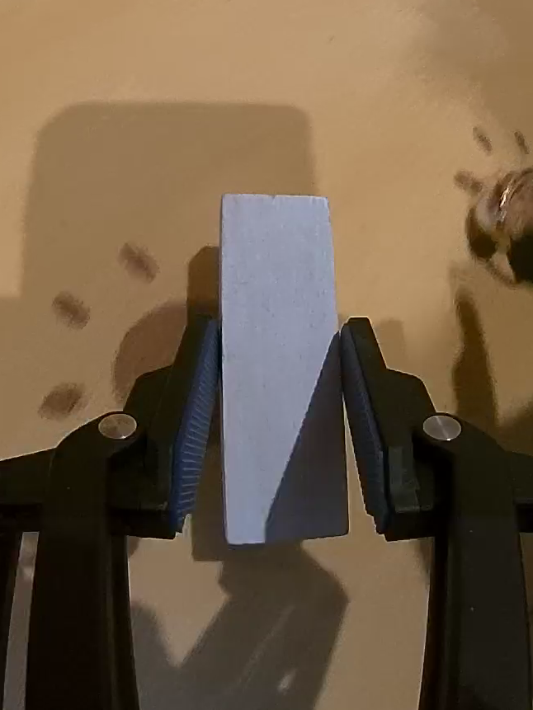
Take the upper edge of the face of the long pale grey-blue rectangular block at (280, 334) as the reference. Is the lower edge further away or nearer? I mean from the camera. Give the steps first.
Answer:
Normal (right, down, forward): [0.17, -0.15, -0.98]
Result: nearer
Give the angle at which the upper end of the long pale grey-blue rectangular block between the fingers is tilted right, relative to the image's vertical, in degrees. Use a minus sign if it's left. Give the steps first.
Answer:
Ends: upper (273, 192); lower (288, 544)
Result: -3
